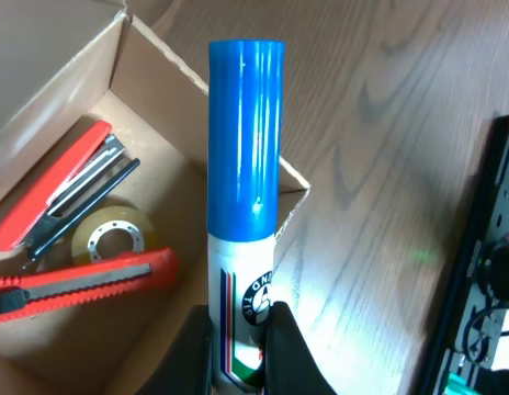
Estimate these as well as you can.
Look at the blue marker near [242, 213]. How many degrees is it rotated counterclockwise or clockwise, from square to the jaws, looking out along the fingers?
clockwise by 3°

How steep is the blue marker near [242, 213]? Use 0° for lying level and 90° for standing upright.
14°

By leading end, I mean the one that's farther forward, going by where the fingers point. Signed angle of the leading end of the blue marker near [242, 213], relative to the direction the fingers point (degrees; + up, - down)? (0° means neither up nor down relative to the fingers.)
74

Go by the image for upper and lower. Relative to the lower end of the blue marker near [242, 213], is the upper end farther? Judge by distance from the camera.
no

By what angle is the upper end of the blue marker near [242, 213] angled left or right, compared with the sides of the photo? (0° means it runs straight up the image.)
right by 3°

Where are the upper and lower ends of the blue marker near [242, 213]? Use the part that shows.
[252, 40] and [231, 393]

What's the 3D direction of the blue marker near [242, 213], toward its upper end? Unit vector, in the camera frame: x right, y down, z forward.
[0.06, -0.98, -0.17]

